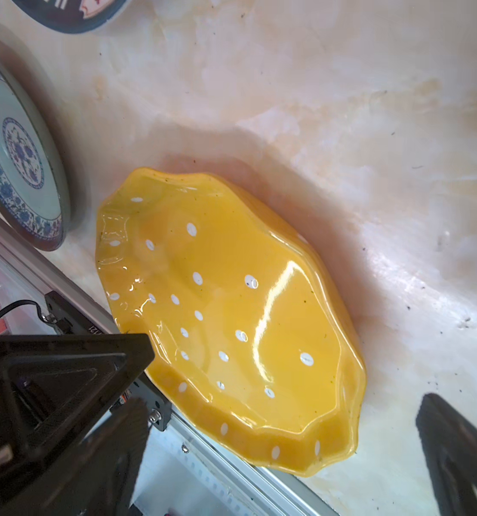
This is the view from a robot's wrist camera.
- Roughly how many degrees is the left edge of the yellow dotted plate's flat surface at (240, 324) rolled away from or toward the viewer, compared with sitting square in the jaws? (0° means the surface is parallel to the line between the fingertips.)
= 29 degrees away.
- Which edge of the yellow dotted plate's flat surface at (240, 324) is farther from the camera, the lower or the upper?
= Lower.
